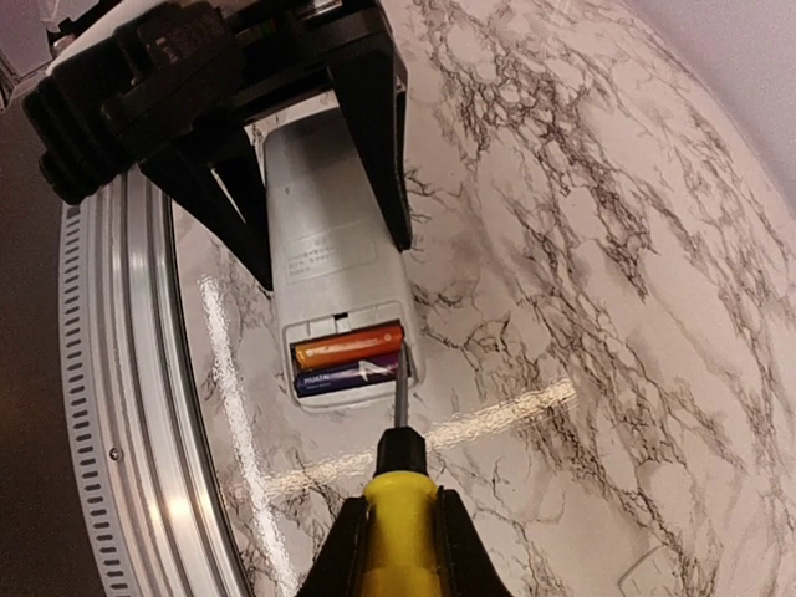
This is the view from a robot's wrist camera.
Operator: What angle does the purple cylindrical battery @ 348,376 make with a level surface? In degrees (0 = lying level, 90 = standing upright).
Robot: 11 degrees
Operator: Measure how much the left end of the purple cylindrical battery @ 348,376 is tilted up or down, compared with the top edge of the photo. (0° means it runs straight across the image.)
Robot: 12 degrees down
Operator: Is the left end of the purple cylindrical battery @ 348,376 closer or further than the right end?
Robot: further
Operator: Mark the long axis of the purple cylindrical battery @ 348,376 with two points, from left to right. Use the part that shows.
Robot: 295,387 and 401,365
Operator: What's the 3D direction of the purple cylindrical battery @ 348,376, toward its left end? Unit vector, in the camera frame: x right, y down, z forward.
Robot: [-0.97, 0.24, 0.09]
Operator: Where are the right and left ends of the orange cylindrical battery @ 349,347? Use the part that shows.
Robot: 403,335 and 295,358
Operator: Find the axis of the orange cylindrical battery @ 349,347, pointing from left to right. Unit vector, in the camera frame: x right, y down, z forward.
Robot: [0.97, -0.22, -0.10]
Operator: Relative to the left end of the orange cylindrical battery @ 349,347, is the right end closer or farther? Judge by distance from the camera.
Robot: closer
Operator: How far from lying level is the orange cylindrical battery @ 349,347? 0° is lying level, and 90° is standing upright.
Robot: 12 degrees
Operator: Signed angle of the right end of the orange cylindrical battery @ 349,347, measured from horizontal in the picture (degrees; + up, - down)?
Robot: 12
